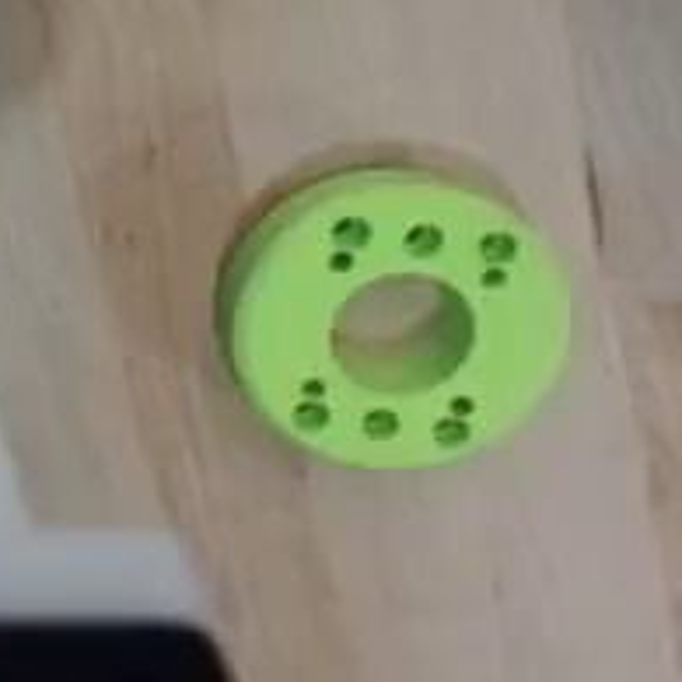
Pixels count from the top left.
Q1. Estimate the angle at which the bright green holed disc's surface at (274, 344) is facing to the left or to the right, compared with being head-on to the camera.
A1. To the right by 20 degrees

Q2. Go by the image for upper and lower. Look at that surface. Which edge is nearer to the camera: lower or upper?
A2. The upper edge

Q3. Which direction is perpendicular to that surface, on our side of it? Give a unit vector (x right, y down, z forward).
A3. x=0.35, y=0.40, z=-0.85

